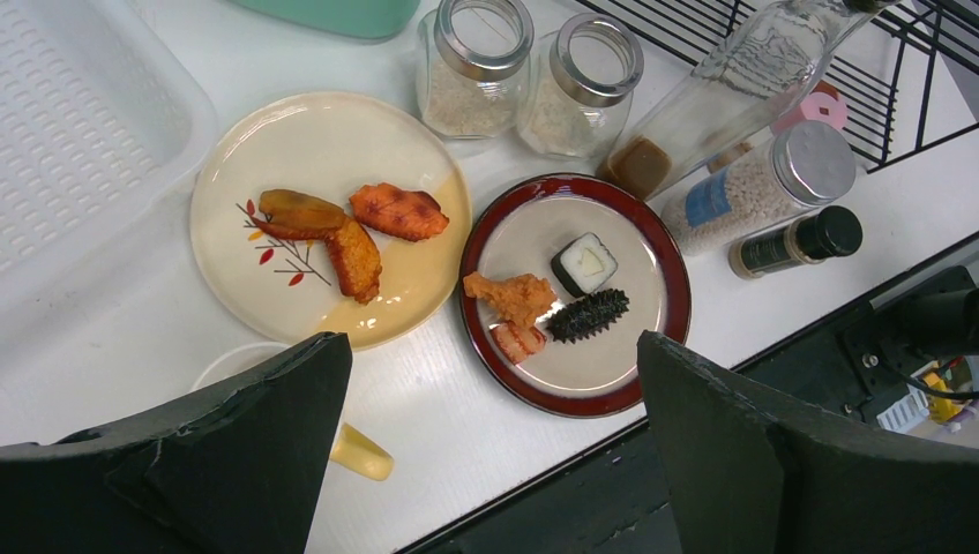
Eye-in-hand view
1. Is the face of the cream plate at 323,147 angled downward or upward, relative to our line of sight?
up
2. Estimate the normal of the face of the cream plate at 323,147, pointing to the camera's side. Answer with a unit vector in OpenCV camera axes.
x=0.22, y=-0.19, z=-0.96
